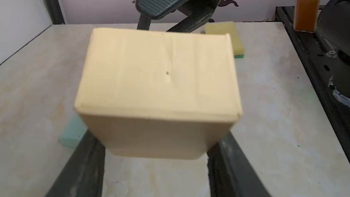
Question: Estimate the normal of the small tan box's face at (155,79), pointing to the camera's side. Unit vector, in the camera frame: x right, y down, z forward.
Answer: [0.06, -0.28, -0.96]

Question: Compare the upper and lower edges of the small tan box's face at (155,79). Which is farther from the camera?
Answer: Upper

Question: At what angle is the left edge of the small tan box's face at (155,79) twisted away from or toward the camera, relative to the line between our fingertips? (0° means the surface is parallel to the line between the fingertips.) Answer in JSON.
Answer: {"direction": "away", "degrees": 1}

